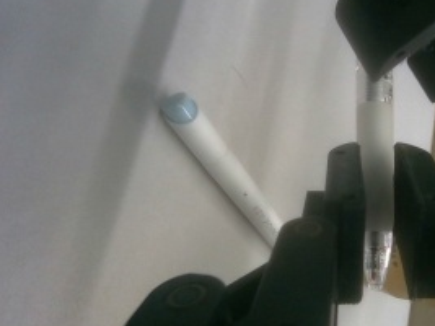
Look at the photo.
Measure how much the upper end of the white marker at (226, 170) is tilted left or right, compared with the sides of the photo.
38 deg left

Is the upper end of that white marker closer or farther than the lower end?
Closer

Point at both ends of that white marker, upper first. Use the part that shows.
(169, 97) and (279, 239)

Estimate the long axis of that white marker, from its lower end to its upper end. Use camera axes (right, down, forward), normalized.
(-0.50, -0.67, -0.56)

